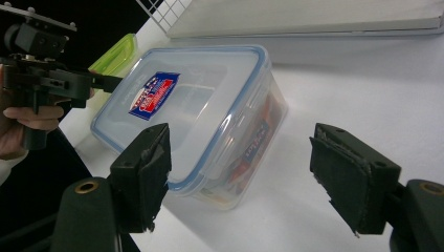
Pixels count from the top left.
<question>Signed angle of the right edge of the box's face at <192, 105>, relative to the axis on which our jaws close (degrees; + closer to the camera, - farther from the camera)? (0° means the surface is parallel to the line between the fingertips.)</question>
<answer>30</answer>
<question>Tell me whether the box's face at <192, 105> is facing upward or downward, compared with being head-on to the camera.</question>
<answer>up</answer>
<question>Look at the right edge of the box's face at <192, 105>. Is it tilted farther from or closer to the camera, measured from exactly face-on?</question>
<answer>closer</answer>
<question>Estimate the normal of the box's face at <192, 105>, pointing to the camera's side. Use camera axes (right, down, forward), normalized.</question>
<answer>[-0.50, -0.50, -0.71]</answer>
